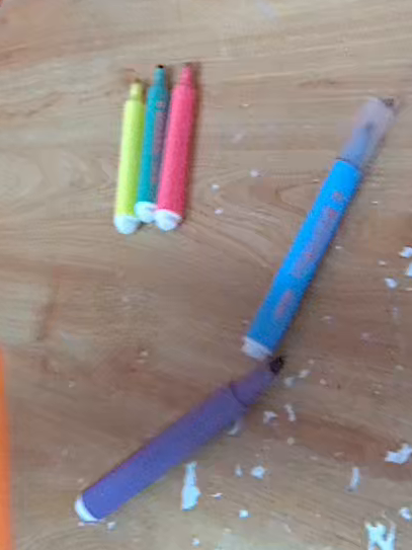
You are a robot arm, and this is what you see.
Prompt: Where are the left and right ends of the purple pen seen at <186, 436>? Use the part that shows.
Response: <79, 516> and <284, 362>

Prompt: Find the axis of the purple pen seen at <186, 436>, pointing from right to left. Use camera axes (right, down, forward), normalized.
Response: x=-0.77, y=0.58, z=0.26

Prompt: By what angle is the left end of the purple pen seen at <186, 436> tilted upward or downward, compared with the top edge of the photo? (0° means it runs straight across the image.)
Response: 37 degrees down

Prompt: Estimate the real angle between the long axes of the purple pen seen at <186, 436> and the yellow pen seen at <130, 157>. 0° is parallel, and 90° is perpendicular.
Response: 68 degrees

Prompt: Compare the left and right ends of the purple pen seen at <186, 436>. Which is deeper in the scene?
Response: left

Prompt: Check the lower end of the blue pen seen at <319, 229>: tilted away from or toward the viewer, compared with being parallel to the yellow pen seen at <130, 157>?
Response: away

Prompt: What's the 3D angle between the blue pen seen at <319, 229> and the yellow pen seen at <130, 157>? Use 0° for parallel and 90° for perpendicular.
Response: 36 degrees

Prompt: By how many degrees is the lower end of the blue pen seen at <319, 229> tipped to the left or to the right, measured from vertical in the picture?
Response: 27 degrees left

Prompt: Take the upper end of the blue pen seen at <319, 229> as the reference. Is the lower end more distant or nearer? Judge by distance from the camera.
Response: nearer

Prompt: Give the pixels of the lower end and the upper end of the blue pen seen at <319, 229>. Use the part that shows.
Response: <253, 358> and <385, 97>

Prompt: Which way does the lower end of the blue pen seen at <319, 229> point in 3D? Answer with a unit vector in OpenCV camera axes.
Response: x=-0.49, y=0.86, z=-0.14

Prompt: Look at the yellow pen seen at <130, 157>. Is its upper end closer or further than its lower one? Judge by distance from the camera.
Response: further

